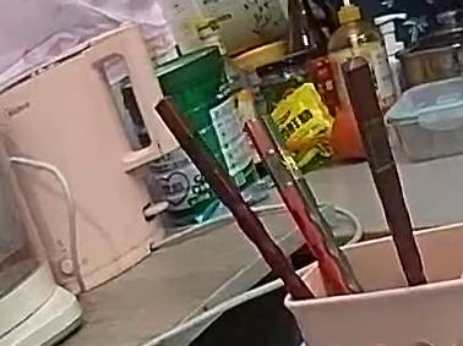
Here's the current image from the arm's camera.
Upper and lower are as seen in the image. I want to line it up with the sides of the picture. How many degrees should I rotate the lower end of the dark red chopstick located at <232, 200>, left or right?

Turn it 36° left.

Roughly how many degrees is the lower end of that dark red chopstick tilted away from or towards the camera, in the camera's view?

1° towards the camera.

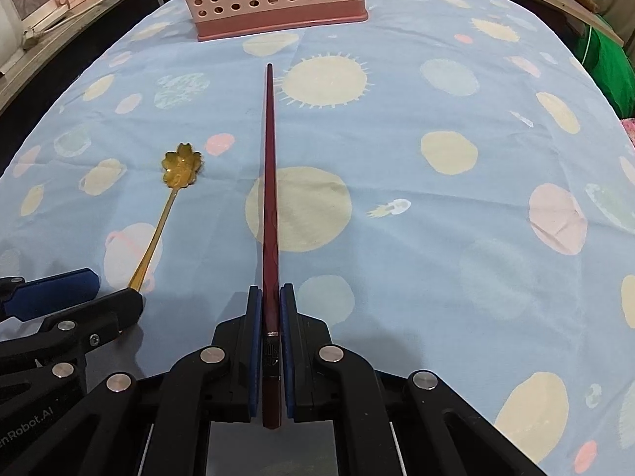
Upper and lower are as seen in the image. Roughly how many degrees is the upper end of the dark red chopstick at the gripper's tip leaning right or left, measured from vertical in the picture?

0°.

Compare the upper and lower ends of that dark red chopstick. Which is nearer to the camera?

The lower end.

